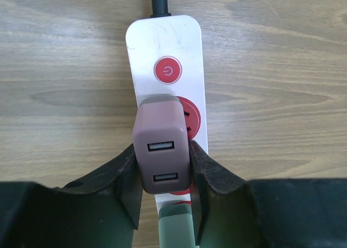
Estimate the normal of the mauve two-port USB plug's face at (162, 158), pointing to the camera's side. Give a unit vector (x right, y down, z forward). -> x=0.06, y=0.43, z=-0.90
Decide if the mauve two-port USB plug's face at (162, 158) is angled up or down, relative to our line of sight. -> down
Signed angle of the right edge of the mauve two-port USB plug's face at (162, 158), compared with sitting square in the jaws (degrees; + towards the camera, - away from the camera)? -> -4
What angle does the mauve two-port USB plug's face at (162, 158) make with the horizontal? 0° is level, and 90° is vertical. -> 10 degrees
